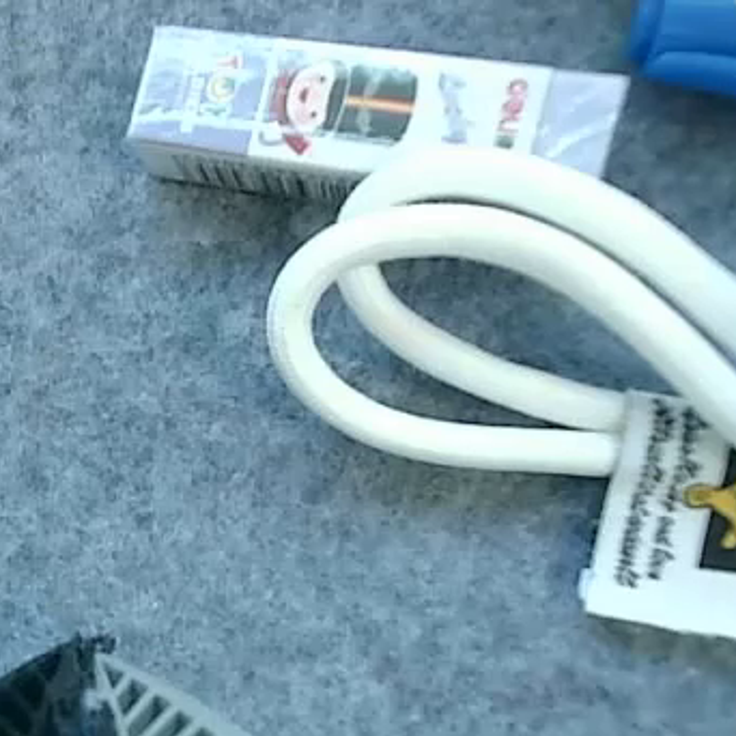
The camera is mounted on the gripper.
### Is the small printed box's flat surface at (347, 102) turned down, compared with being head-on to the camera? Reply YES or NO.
NO

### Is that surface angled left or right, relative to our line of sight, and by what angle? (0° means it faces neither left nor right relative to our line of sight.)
3 degrees left

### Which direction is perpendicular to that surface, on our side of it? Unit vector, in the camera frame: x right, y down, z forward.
x=-0.01, y=-0.21, z=-0.98

